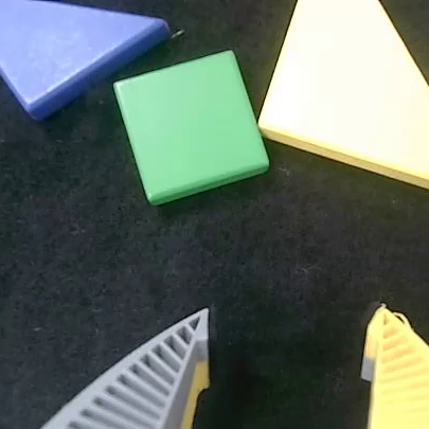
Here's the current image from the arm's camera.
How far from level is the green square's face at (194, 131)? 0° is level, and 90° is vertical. 4°
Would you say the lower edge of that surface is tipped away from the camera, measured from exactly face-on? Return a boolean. False
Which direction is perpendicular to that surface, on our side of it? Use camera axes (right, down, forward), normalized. (0.03, -0.17, -0.98)
